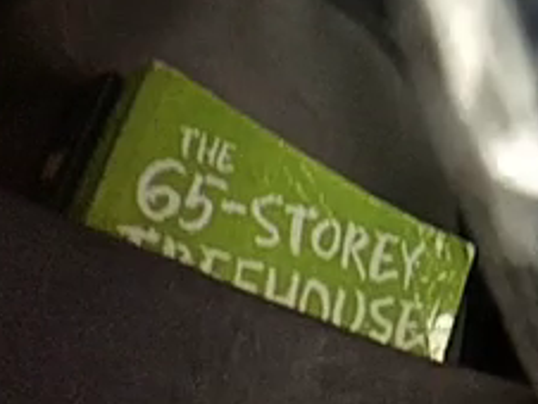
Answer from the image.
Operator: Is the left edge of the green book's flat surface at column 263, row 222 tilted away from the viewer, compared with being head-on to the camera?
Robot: no
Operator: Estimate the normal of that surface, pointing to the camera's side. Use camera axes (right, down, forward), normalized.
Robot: (0.53, -0.10, -0.84)
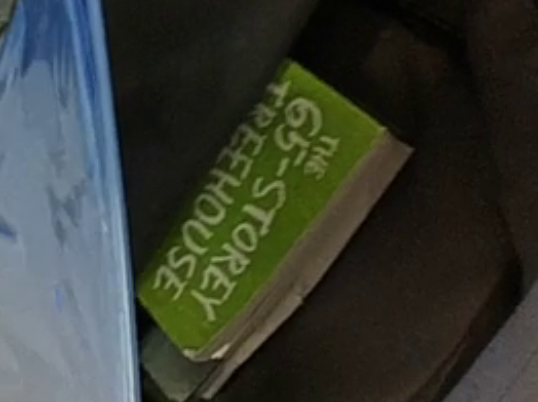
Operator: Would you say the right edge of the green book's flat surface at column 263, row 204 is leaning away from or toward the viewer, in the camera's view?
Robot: toward the viewer
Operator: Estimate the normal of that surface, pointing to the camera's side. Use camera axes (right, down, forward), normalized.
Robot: (-0.39, -0.13, -0.91)
